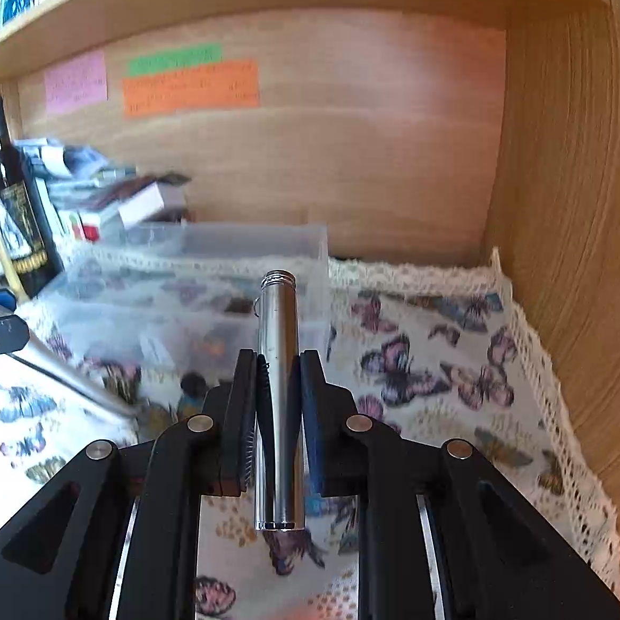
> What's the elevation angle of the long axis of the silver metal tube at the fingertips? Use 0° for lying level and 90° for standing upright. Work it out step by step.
Ends: lower column 279, row 529; upper column 279, row 270
Axis, upper to lower (right, down, forward): [0.06, 0.77, -0.64]
Up: [0.03, -0.78, -0.62]
Result: 11 degrees.
